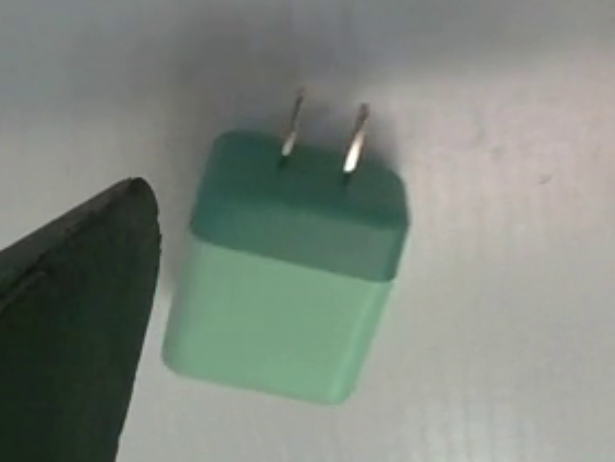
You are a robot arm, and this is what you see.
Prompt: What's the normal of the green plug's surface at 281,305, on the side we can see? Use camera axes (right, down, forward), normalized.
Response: [-0.05, 0.46, -0.89]

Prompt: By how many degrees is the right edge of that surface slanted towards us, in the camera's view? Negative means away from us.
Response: 5

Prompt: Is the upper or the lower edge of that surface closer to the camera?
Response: the upper edge

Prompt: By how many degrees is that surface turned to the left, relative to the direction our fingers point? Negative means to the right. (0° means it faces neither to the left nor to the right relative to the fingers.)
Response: -4

